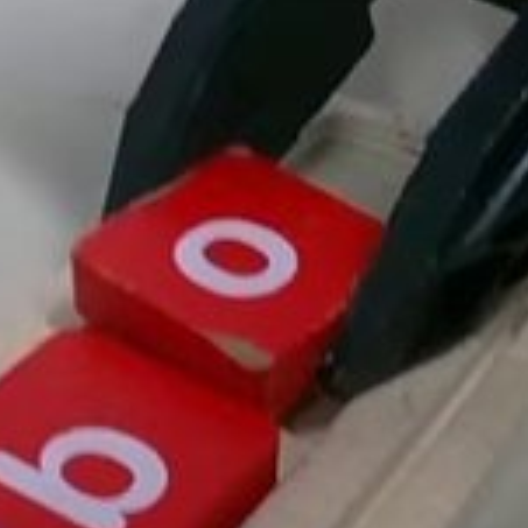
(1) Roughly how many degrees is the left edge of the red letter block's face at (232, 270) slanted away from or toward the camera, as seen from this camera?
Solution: 7° toward the camera
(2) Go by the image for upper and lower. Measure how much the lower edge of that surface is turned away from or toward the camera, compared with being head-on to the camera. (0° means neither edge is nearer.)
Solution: 51° toward the camera
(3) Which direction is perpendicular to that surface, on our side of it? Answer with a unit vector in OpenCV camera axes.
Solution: x=0.09, y=-0.78, z=-0.62
